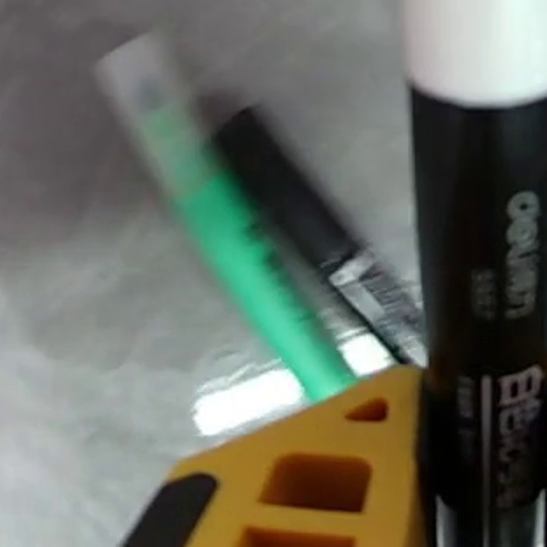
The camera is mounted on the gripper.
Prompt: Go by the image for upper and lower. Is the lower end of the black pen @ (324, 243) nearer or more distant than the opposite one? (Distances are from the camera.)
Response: more distant

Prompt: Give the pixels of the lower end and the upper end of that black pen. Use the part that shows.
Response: (431, 357) and (223, 122)

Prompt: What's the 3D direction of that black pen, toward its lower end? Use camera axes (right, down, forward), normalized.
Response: (0.65, 0.73, 0.21)

